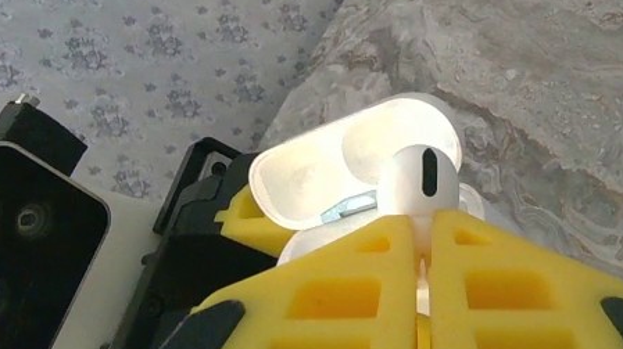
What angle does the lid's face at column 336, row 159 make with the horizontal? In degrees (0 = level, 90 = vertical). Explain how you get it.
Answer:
Normal (right, down, forward): (-0.43, 0.47, -0.77)
Up: (-0.77, -0.38, -0.51)
Result: 57°.
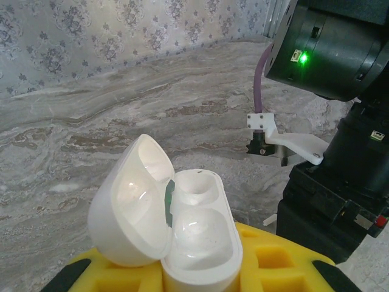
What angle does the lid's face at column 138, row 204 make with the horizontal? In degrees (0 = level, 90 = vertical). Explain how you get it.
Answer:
Normal (right, down, forward): (0.74, -0.60, -0.31)
Up: (0.08, -0.72, -0.69)
Result: 45°.
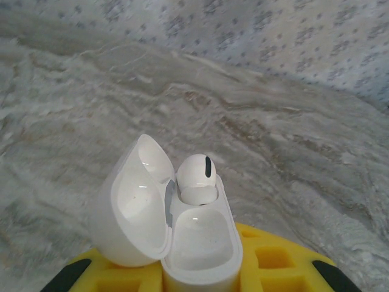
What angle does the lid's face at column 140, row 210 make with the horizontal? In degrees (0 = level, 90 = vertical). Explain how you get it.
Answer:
Normal (right, down, forward): (0.75, -0.53, -0.40)
Up: (0.37, -0.56, -0.74)
Result: 30°.
